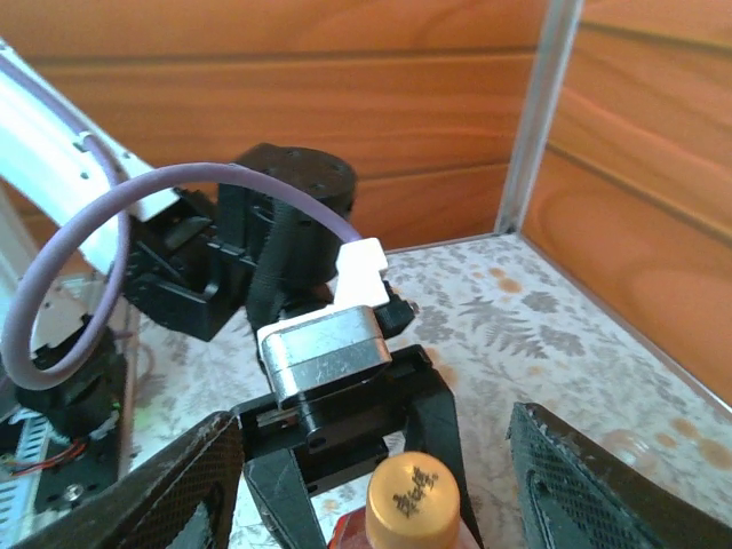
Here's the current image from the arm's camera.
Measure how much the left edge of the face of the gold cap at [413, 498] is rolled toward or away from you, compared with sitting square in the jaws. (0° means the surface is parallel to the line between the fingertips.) toward by 1°
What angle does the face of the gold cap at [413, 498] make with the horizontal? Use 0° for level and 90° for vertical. 7°
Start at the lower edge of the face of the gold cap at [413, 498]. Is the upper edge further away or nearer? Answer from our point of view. further away
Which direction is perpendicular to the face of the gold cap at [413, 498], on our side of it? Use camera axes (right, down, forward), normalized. [-0.01, -0.74, -0.67]
